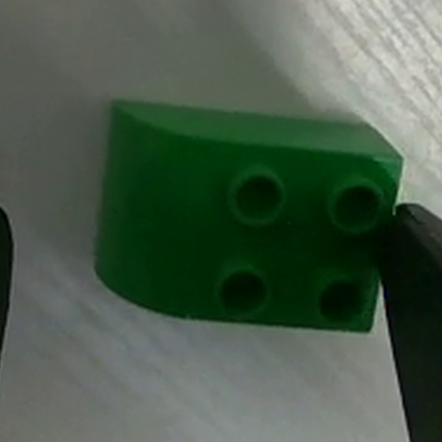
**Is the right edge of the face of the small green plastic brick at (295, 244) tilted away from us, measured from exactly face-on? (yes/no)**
yes

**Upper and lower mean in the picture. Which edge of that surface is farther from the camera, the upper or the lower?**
the lower edge

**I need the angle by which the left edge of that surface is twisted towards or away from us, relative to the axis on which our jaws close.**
5° towards us

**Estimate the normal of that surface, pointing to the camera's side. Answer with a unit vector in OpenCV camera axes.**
[0.11, 0.33, -0.94]

